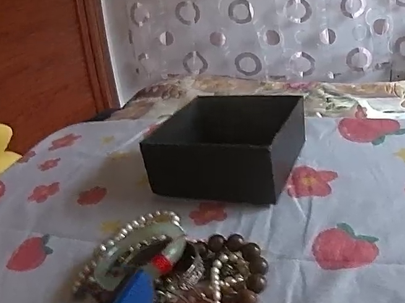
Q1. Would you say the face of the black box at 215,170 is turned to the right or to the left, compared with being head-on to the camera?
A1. left

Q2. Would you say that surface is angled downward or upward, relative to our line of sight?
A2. down

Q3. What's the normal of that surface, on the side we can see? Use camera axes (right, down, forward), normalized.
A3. (-0.41, 0.47, -0.78)

